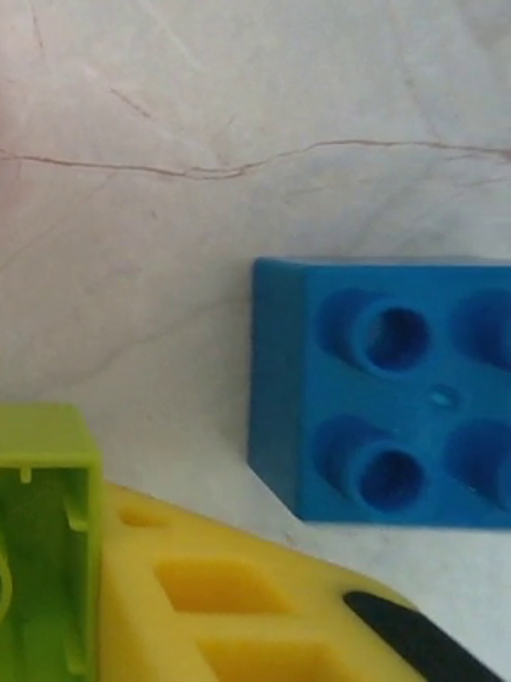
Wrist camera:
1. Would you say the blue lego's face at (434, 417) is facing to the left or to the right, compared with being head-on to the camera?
to the right
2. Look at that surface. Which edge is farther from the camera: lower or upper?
the lower edge
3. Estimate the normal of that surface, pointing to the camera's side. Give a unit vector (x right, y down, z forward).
x=0.29, y=0.12, z=-0.95
